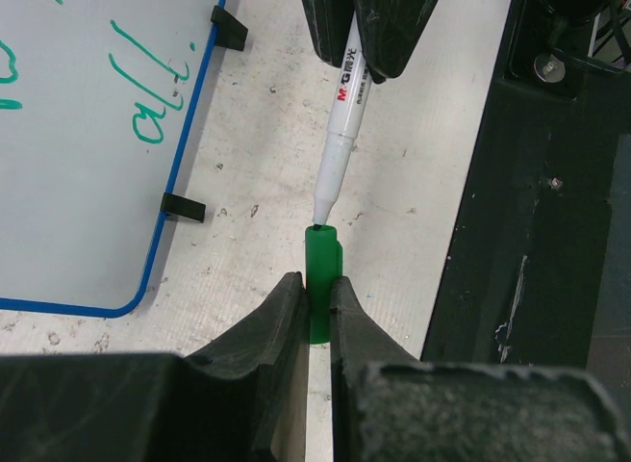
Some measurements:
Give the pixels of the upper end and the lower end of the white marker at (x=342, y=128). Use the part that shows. (x=367, y=20) and (x=320, y=225)
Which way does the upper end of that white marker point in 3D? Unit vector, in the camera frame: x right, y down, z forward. (0.21, -0.92, -0.32)
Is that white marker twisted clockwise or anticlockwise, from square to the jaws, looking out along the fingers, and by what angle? 15 degrees clockwise
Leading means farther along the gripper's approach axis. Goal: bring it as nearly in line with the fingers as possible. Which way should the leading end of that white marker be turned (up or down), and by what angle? Turn it 58 degrees down
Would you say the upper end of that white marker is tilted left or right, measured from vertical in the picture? Right
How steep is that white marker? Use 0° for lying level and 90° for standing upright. 30 degrees
